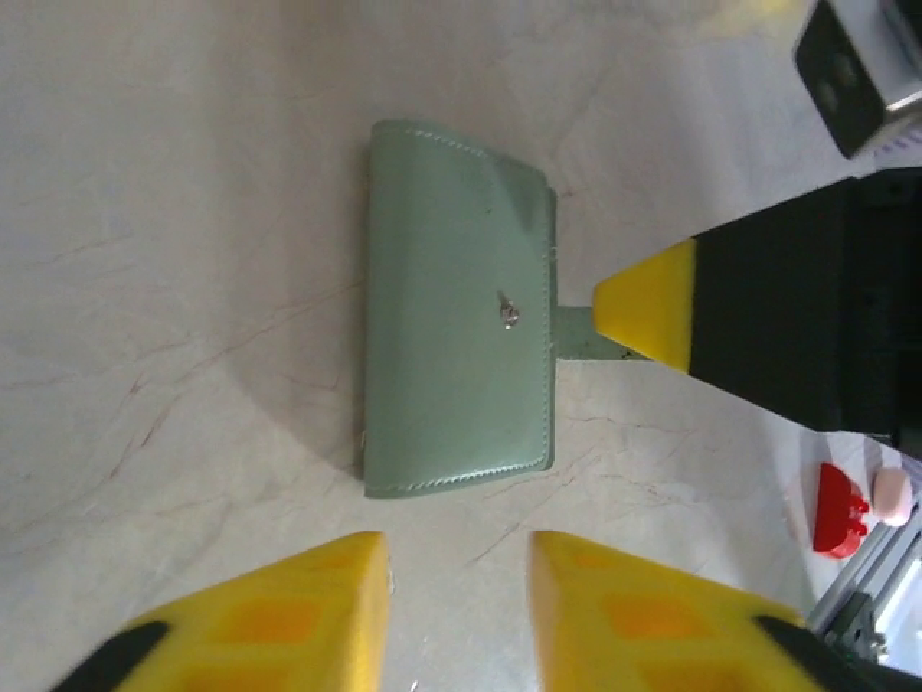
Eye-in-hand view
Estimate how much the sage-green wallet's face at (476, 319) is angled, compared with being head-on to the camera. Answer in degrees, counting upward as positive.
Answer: 3
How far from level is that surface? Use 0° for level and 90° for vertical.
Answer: 3 degrees.
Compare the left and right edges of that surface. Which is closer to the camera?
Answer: Left.
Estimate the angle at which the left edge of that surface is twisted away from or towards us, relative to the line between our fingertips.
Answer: 39 degrees towards.
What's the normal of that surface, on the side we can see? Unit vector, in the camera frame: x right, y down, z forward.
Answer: [0.63, 0.00, -0.77]
